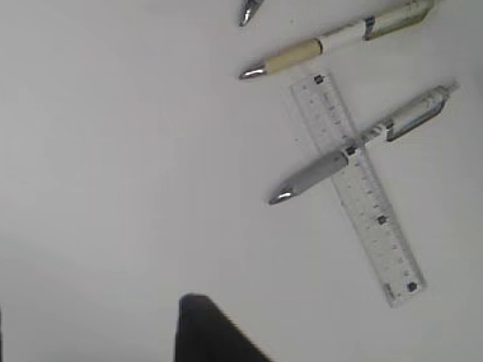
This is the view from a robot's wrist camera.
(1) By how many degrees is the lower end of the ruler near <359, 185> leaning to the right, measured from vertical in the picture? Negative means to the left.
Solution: 23
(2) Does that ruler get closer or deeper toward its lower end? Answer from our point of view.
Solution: deeper
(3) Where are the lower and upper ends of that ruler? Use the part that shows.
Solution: <409, 303> and <312, 75>
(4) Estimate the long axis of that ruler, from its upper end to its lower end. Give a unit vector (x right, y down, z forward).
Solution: (0.38, 0.92, 0.12)
